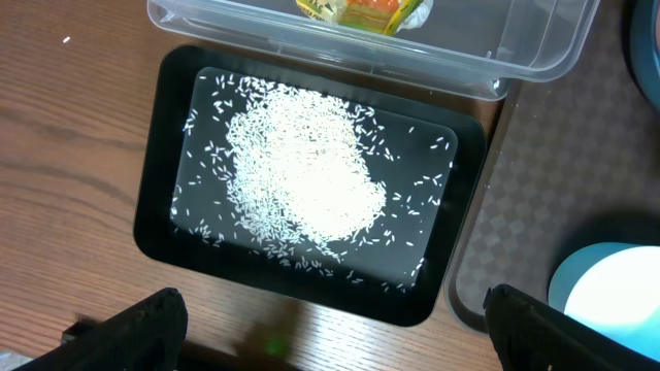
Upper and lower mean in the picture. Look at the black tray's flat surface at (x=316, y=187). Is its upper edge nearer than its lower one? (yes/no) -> yes
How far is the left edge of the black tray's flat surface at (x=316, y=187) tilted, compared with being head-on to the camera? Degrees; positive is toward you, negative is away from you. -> -6
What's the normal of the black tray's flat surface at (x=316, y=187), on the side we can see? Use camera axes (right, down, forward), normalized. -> (-0.07, 0.14, -0.99)
